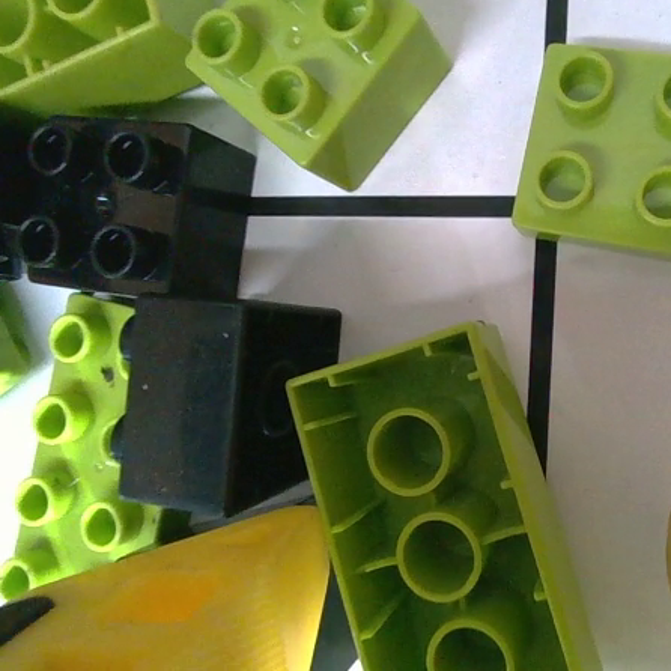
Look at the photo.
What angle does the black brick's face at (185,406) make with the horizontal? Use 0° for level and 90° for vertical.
1°
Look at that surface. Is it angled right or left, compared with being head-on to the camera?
left
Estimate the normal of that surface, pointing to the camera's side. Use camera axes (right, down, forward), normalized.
x=-0.43, y=-0.02, z=-0.90
